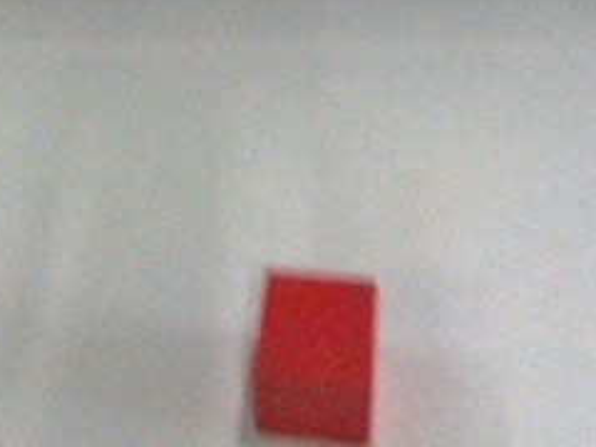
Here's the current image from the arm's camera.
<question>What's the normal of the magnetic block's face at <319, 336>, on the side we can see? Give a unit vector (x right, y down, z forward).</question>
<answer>[-0.05, -0.62, -0.78]</answer>
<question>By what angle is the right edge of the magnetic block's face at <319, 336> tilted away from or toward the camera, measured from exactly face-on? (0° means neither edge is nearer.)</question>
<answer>2° toward</answer>
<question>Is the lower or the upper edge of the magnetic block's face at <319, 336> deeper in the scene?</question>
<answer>upper</answer>
